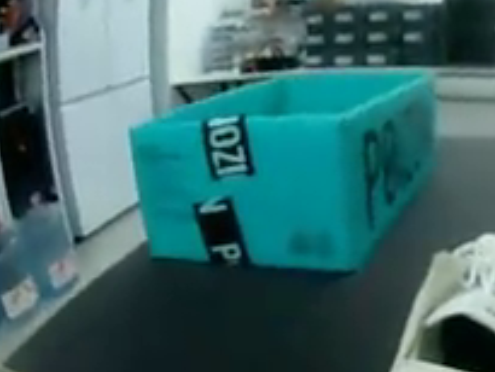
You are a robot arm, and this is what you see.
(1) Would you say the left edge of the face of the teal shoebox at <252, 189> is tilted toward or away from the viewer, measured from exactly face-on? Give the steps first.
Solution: Normal (right, down, forward): x=-0.51, y=0.32, z=-0.80
Result: away from the viewer
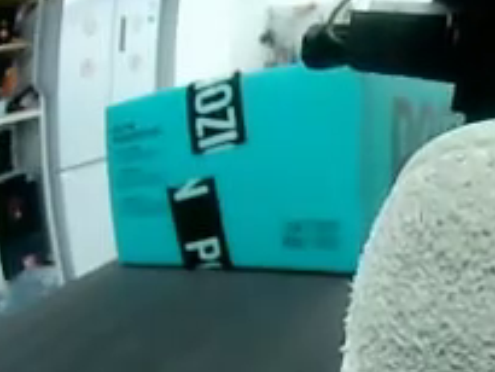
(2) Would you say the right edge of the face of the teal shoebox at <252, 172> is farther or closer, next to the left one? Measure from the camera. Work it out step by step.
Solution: Normal (right, down, forward): x=-0.58, y=0.16, z=-0.80
Result: closer
